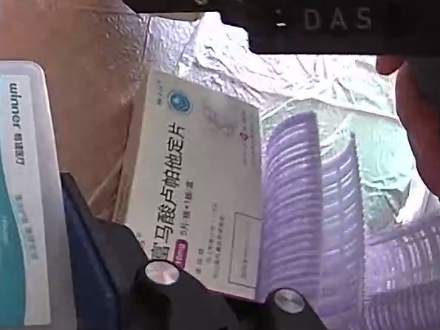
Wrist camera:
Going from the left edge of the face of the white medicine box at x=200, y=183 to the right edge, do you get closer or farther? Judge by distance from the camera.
Farther.
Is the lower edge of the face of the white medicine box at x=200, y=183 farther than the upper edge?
No.
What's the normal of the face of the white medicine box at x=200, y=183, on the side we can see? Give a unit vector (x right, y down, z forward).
(0.51, -0.45, -0.73)
